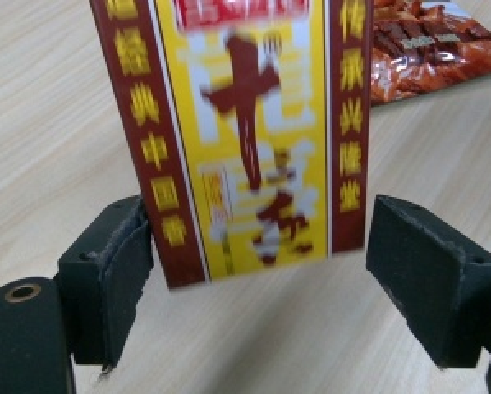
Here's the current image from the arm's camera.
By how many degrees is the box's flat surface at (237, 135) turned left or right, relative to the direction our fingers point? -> right by 5 degrees
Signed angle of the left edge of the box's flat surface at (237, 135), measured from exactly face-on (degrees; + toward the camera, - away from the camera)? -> 6
